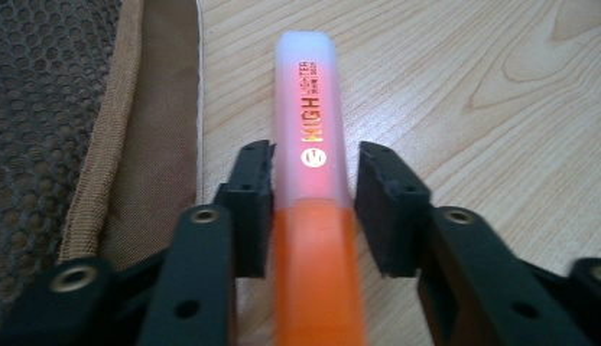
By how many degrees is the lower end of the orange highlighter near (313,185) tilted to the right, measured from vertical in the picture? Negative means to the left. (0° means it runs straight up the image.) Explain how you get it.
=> Ends: lower (319,345); upper (308,31)
Result: 2
